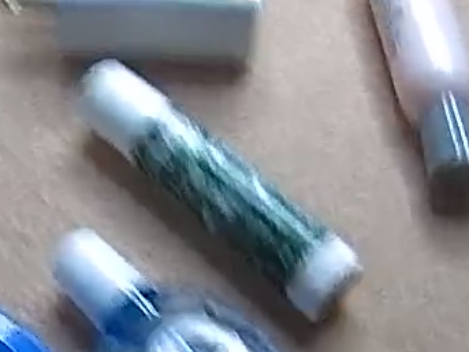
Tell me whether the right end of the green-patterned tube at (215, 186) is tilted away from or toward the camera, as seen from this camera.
toward the camera
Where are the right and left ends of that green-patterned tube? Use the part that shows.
(344, 301) and (81, 78)
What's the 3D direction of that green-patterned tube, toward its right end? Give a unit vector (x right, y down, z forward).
x=0.71, y=0.60, z=-0.37
